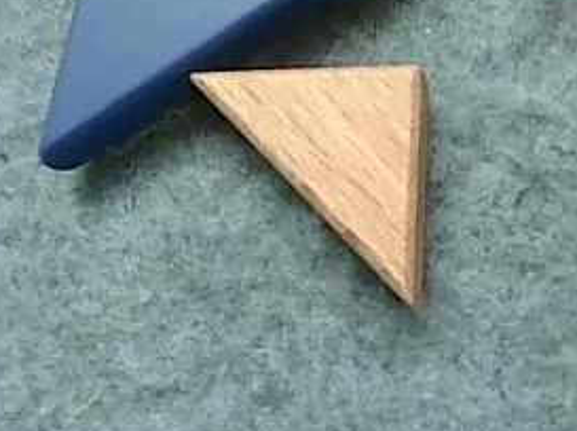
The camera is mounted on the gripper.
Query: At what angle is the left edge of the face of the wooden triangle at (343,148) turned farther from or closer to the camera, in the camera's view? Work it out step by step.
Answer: Normal (right, down, forward): [-0.29, -0.25, -0.92]
Result: farther by 14°
